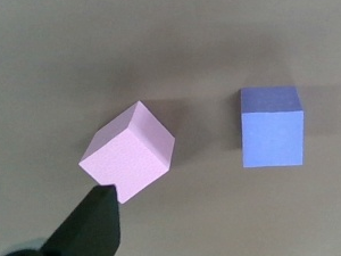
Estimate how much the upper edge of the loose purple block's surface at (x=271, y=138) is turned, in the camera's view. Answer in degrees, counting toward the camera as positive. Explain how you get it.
Normal (right, down, forward): (-0.14, 0.46, -0.87)
Result: 29
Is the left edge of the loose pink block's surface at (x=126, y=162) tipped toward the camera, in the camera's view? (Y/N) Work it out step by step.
Normal (right, down, forward): (-0.10, 0.45, -0.89)
Result: N
